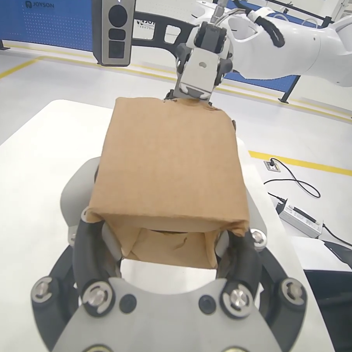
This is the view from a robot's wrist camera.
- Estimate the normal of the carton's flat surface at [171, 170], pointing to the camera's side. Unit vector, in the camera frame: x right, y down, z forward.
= x=0.06, y=-0.53, z=-0.85
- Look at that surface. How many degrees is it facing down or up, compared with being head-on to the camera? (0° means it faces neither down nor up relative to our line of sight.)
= up by 34°
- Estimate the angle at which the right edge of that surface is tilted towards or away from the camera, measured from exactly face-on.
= away from the camera by 3°
